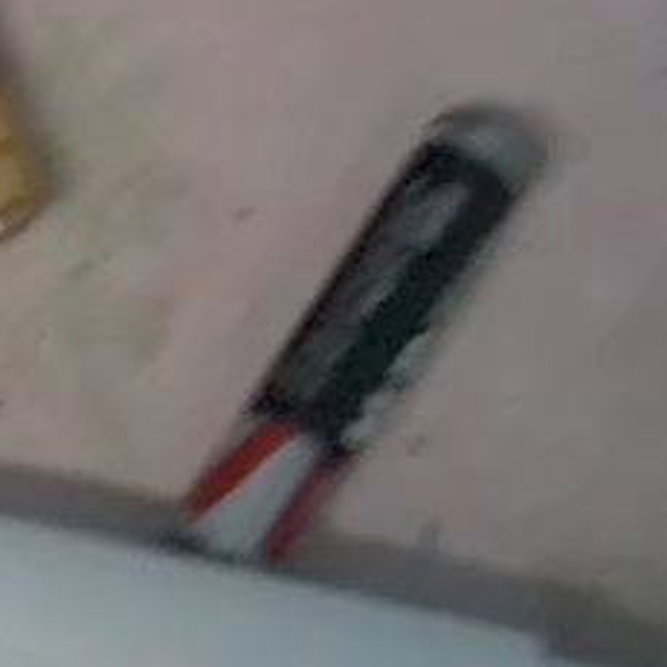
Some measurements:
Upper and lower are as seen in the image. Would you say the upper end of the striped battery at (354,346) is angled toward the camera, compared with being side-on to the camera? No
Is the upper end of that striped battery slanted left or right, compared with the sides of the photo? Right
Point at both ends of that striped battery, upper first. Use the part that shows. (506,105) and (217,565)
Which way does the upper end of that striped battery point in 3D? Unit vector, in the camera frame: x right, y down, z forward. (0.47, -0.79, 0.41)
